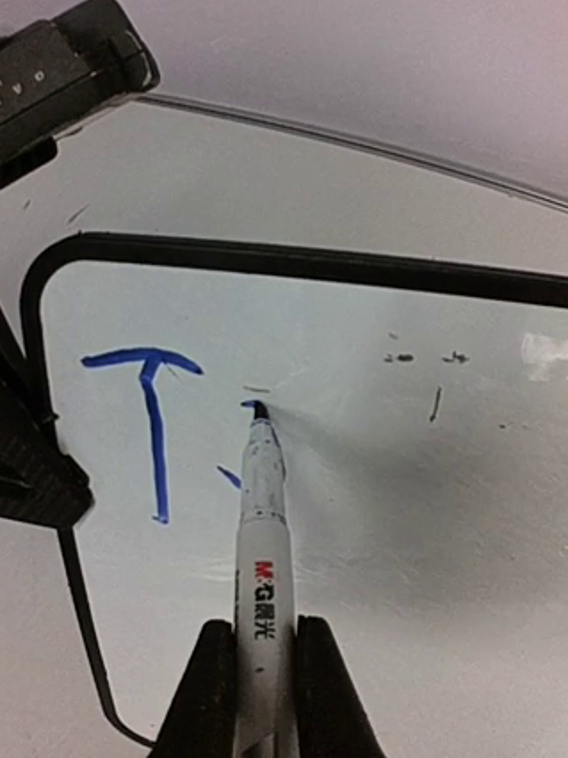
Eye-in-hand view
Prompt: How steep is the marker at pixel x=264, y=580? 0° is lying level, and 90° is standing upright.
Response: 17 deg

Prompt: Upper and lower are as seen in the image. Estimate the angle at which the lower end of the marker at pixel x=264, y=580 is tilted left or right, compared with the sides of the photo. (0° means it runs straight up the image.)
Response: right by 1 deg

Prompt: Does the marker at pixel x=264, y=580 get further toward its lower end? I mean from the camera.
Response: no

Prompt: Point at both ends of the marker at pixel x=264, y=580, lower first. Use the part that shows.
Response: x=268, y=757 and x=260, y=402

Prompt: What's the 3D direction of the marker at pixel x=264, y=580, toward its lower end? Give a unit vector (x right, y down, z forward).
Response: [0.04, 0.56, -0.83]

